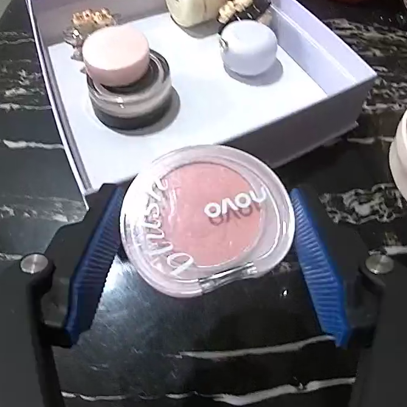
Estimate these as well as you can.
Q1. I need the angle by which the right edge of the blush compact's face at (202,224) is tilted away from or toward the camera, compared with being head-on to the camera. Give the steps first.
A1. Normal (right, down, forward): [0.05, -0.36, -0.93]
Result: Away by 3 deg.

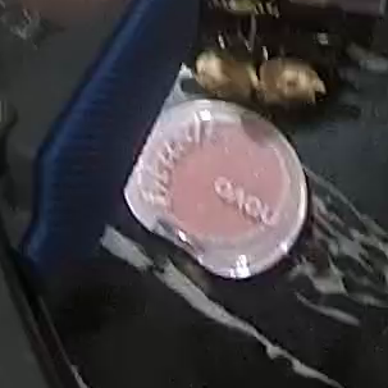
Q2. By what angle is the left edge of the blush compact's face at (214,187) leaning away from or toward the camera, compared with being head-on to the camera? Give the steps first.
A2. Normal (right, down, forward): [-0.14, -0.13, -0.98]
Result: Away by 7 deg.

